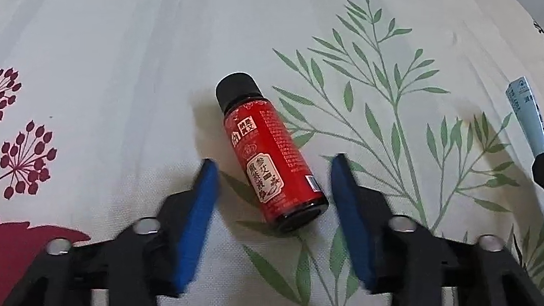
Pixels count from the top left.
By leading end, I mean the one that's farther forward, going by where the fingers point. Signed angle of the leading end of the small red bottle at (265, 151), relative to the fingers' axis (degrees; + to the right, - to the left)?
-28
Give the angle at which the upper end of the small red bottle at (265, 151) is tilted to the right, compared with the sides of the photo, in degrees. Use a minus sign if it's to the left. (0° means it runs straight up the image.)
-27
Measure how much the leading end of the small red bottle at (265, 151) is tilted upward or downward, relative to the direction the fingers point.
32° upward
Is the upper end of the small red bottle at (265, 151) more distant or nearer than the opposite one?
More distant
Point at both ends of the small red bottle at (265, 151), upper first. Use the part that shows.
(227, 76) and (304, 224)
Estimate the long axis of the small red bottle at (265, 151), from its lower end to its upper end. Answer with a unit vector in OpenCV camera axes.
(-0.41, -0.78, 0.46)
